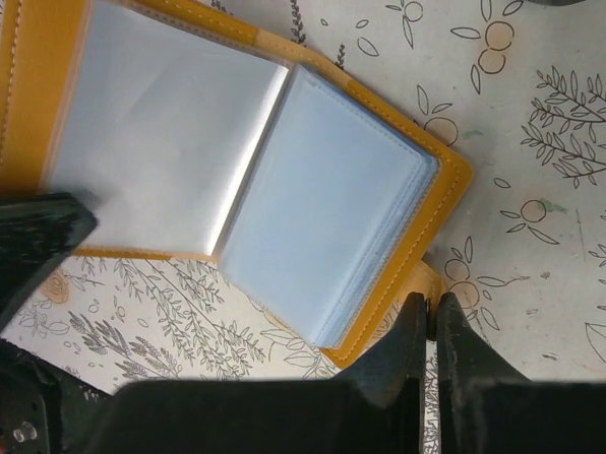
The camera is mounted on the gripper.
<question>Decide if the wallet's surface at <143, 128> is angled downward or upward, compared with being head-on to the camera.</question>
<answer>Downward.</answer>
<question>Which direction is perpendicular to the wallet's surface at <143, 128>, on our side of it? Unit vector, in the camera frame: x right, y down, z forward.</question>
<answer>x=0.34, y=0.61, z=-0.72</answer>
